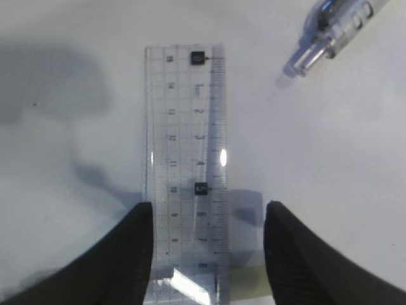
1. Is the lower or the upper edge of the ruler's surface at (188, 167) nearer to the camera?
The upper edge.
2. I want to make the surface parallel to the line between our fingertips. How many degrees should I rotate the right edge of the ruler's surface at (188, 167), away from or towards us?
Turn it 1° towards us.
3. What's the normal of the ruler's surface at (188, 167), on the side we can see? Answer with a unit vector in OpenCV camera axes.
(0.01, 0.18, -0.98)
